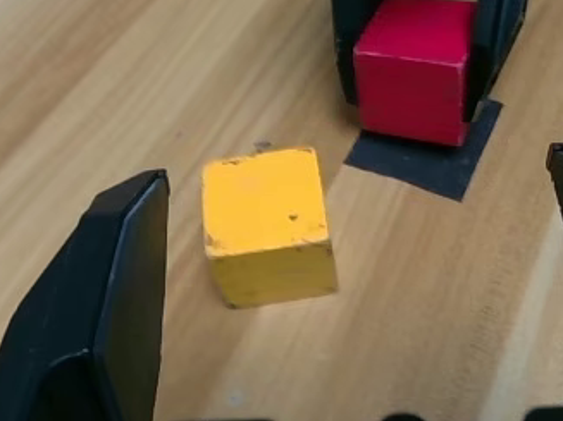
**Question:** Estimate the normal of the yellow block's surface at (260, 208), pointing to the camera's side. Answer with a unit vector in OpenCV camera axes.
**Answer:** x=-0.11, y=-0.52, z=-0.85

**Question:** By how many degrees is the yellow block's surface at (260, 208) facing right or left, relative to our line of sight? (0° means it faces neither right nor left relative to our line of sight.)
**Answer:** Left by 9 degrees

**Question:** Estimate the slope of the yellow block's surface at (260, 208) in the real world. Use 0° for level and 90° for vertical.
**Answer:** 0 degrees

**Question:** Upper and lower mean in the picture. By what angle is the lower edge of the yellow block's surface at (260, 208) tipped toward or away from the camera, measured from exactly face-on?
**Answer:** Toward by 32 degrees

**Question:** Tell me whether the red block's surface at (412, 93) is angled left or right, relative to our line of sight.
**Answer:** Left

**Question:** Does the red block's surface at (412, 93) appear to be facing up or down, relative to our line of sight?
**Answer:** Down

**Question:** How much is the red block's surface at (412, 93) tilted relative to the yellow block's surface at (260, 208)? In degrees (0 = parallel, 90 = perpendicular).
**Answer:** 82 degrees

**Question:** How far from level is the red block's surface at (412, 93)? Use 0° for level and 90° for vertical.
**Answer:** 82 degrees

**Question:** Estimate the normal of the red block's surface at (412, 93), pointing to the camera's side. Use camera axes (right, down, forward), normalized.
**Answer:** x=-0.40, y=0.73, z=-0.55

